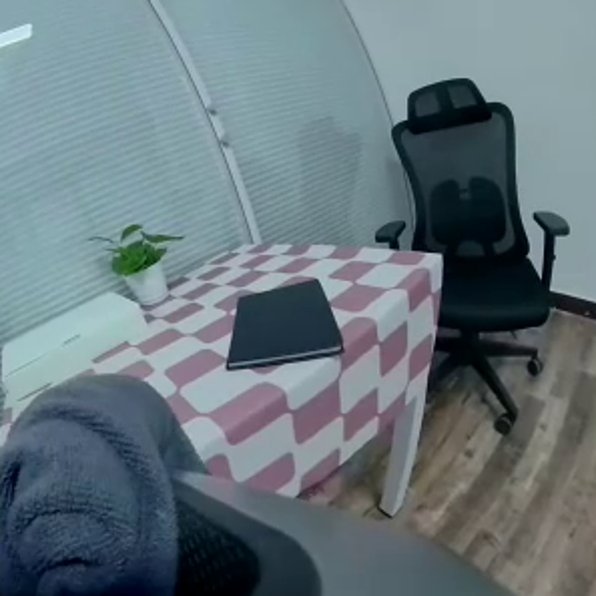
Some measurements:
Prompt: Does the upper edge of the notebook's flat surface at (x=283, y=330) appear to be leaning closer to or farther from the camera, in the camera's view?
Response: farther

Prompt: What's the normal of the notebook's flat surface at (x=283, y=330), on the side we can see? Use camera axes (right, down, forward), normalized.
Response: (-0.19, -0.88, -0.43)

